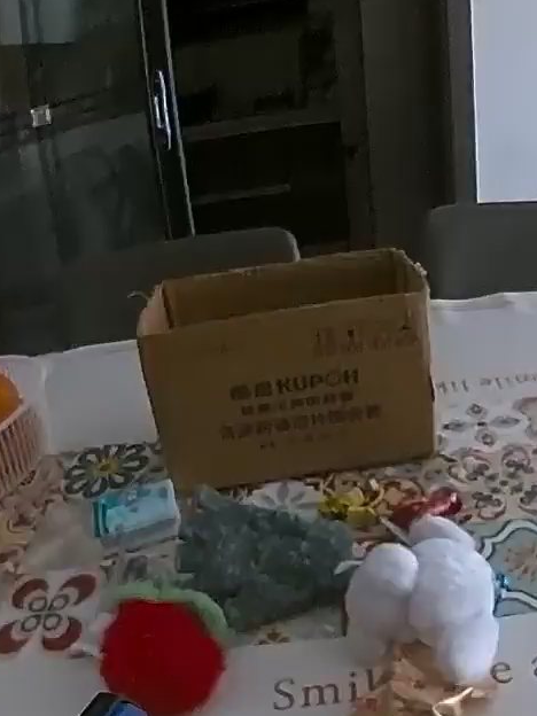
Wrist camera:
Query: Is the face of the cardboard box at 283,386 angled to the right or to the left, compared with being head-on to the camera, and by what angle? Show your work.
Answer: Normal (right, down, forward): (0.00, 0.40, -0.92)
Result: To the right by 1 deg
